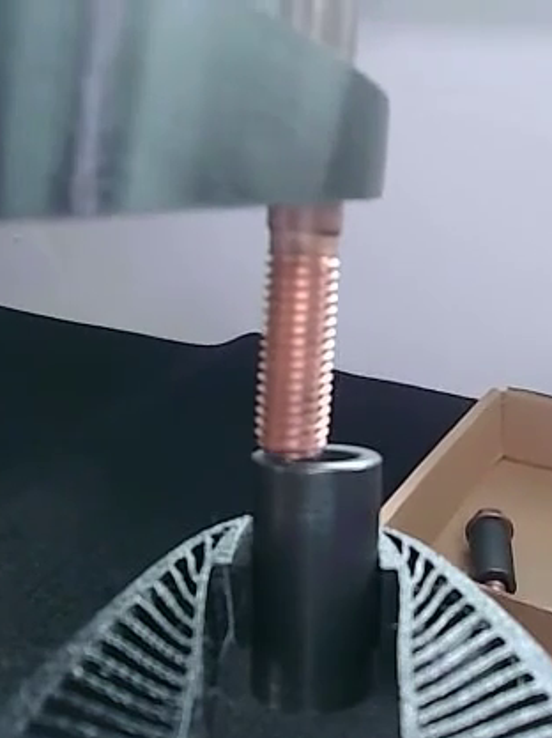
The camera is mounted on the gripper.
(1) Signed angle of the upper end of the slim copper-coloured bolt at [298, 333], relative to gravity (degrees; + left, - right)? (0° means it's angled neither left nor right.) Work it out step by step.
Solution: Ends: upper [307, 203]; lower [288, 459]
Axis, lower to upper (right, down, forward): (0.06, -0.96, -0.27)
Up: (-0.05, -0.91, -0.41)
Result: -6
